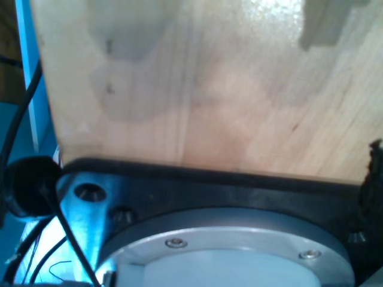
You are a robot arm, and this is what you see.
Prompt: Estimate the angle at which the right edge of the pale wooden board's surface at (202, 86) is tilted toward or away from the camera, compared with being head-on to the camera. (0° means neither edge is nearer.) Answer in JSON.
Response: {"direction": "none", "degrees": 0}

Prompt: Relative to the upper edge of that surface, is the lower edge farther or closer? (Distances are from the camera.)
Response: Farther.

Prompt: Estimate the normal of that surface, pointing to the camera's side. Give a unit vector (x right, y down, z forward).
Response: (-0.02, 0.71, -0.70)

